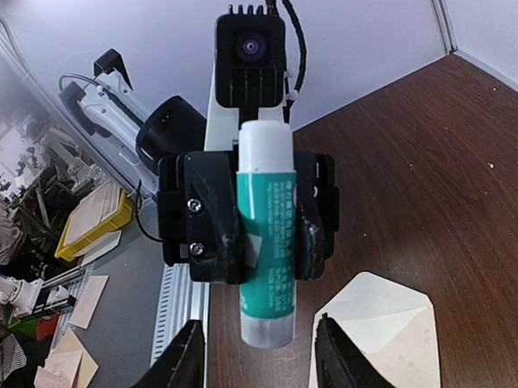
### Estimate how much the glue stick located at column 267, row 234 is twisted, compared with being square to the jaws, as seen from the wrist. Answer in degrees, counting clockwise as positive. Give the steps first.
Ends: upper column 266, row 120; lower column 267, row 347
Axis, lower to upper (right, down, forward): (-0.01, -1.00, -0.03)
Fingers: (-0.01, -0.46, 0.89)
Result: 1

